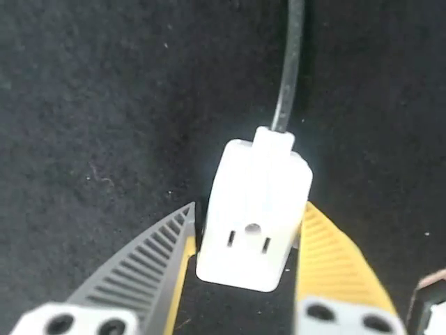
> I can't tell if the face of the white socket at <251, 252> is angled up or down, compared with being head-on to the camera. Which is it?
Down.
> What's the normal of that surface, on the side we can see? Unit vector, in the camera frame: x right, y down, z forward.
x=-0.03, y=0.28, z=-0.96
